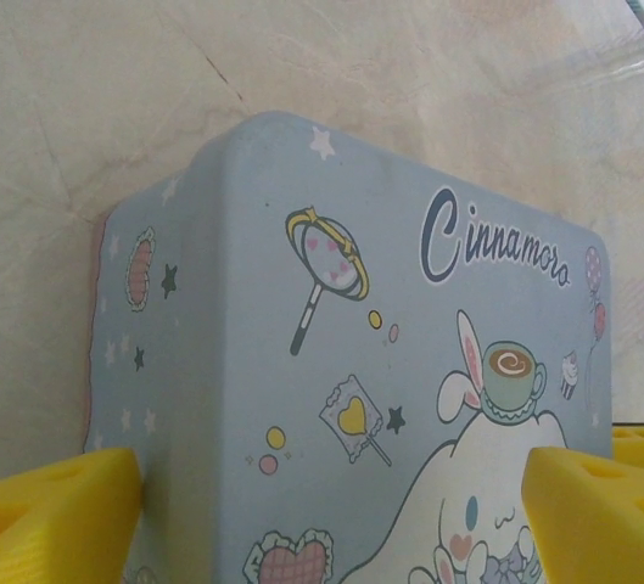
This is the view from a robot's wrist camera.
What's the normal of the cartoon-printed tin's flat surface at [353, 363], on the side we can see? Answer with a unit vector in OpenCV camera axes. [0.65, -0.05, -0.76]
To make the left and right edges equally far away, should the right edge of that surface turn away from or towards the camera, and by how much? turn it towards the camera by 44 deg
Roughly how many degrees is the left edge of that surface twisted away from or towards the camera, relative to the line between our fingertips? towards the camera by 41 deg
